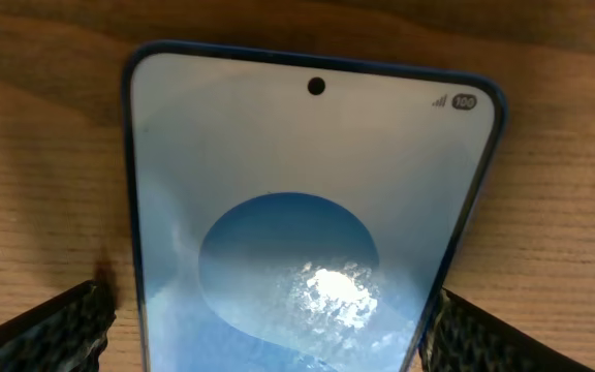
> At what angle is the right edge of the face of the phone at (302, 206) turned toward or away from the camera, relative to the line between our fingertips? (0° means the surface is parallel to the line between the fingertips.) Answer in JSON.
{"direction": "none", "degrees": 0}
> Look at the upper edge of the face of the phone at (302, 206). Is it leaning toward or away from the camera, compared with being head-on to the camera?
Toward
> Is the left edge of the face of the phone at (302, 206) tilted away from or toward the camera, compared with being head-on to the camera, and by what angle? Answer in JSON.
{"direction": "toward", "degrees": 6}
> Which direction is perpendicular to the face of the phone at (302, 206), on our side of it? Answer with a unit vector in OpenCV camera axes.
[0.09, 0.36, -0.93]
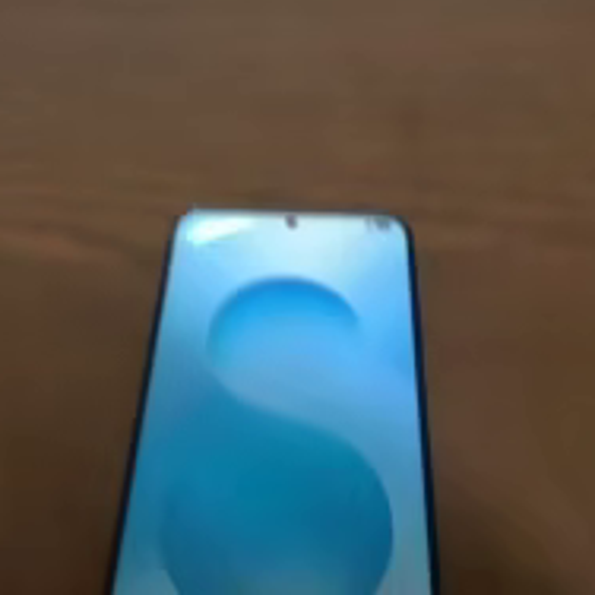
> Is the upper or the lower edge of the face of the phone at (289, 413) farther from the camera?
Upper
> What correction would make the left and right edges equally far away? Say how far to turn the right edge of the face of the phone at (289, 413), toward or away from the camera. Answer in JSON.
{"turn": "none", "degrees": 0}
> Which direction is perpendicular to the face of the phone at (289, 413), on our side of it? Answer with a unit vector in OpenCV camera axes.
[0.01, -0.65, -0.76]
